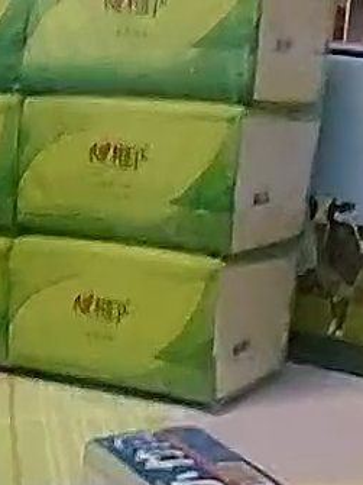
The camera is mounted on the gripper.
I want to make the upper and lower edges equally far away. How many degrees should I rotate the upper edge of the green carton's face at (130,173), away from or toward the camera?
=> turn it 3° away from the camera
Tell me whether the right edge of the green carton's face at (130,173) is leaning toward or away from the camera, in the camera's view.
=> toward
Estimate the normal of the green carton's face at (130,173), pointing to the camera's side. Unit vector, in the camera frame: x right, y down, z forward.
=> (-0.48, 0.10, -0.87)
